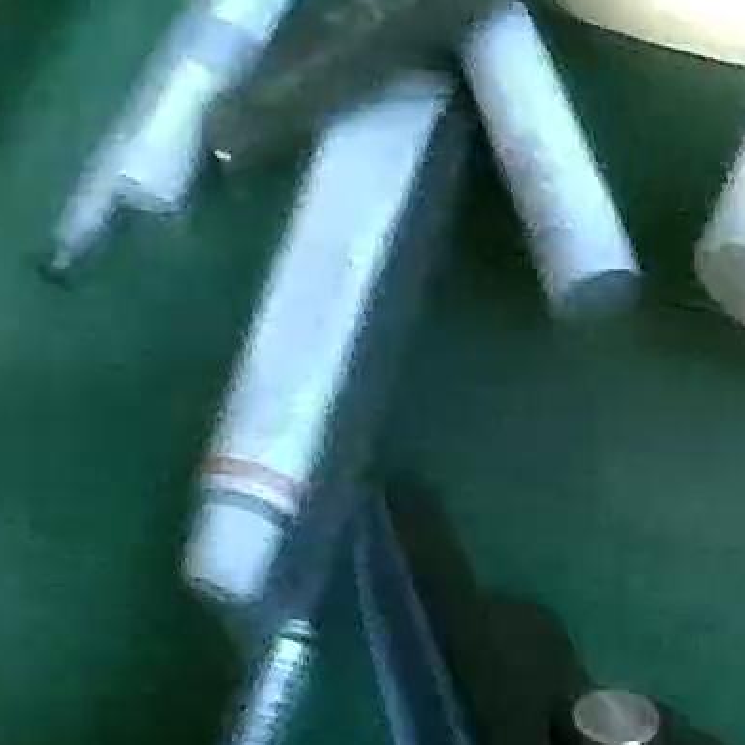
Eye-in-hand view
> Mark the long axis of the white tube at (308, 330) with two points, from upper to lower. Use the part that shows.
(403, 60) and (206, 597)
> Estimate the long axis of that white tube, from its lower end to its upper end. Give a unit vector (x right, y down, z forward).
[0.29, -0.87, 0.40]
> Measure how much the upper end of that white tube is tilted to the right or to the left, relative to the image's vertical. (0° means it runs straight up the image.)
20° right
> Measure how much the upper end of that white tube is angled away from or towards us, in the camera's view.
26° away
